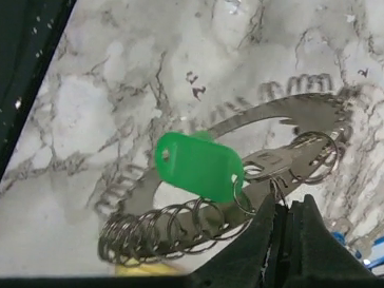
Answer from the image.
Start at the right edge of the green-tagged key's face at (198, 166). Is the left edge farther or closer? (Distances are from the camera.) Farther.
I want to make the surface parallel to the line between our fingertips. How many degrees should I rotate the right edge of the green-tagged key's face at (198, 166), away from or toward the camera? Turn it 26° away from the camera.
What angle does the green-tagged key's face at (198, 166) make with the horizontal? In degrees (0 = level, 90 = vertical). 51°.
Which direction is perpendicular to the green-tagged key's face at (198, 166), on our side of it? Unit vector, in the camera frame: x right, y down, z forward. x=-0.68, y=-0.02, z=-0.73
